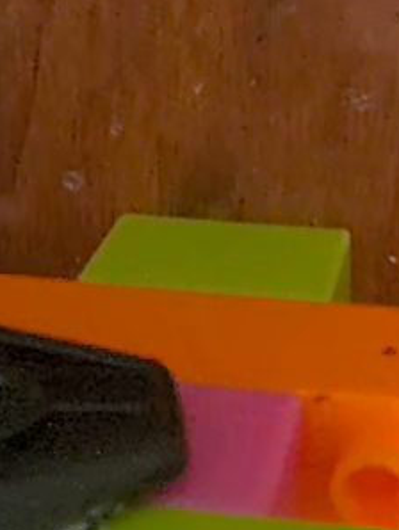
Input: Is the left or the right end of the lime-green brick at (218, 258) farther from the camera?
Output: Left.
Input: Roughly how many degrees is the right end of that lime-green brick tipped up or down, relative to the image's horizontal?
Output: Down by 4°.
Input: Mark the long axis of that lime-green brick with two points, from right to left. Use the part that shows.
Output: (350, 268) and (82, 247)
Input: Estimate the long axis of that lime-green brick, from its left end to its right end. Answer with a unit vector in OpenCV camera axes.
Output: (0.97, 0.07, -0.23)
